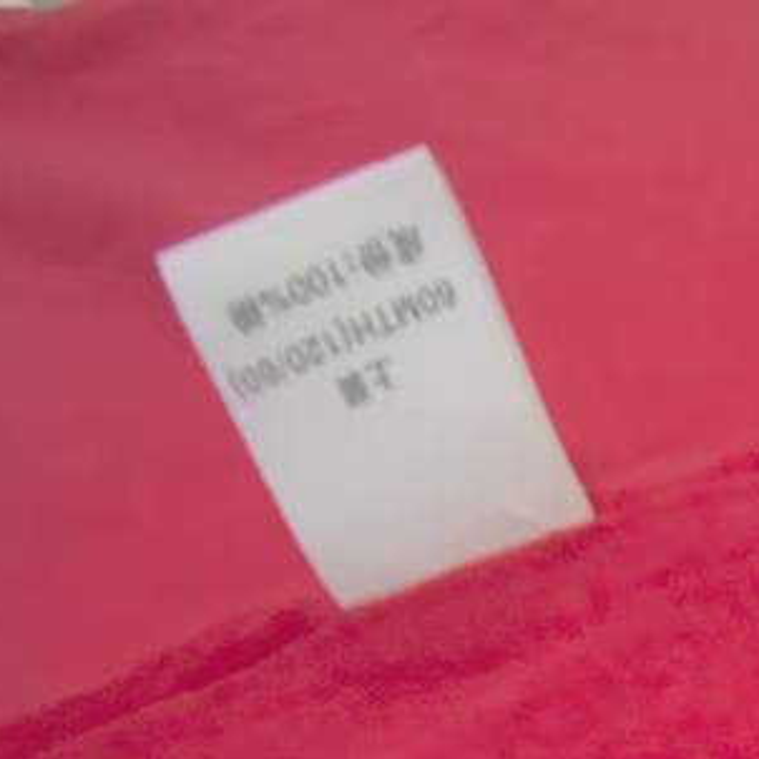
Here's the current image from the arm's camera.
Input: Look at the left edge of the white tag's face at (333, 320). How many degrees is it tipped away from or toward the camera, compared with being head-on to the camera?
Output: Away from the camera by 12 degrees.
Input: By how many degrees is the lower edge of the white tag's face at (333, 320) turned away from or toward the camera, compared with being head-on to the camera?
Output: Away from the camera by 4 degrees.
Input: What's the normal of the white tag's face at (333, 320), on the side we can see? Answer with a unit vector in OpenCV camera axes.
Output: x=-0.18, y=0.10, z=-0.98
